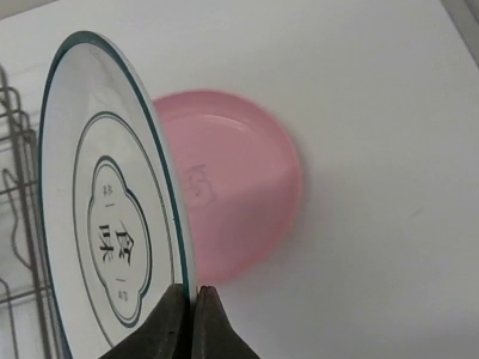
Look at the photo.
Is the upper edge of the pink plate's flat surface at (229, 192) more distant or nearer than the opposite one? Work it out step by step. Normal (right, down, forward): x=-0.11, y=-0.38, z=-0.92
Result: More distant
